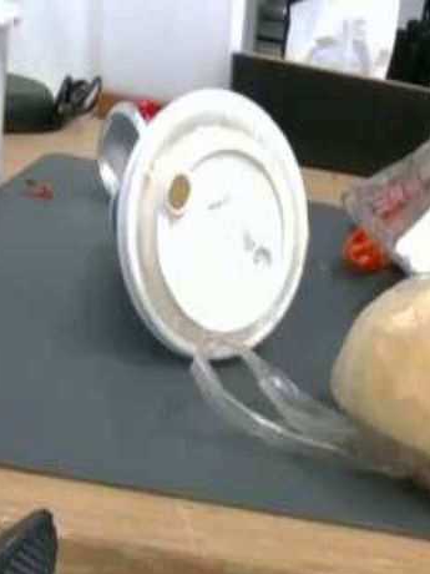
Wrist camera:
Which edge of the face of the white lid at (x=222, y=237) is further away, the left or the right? the right edge
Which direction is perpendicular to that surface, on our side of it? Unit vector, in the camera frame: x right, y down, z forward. [0.36, 0.02, -0.93]
